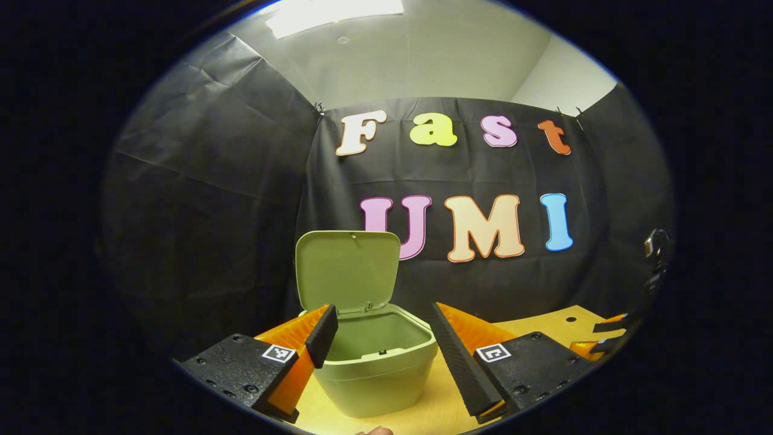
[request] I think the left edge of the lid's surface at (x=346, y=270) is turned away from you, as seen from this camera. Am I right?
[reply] No
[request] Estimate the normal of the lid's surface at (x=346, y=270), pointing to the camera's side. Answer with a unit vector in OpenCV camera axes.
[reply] (0.44, 0.04, -0.90)
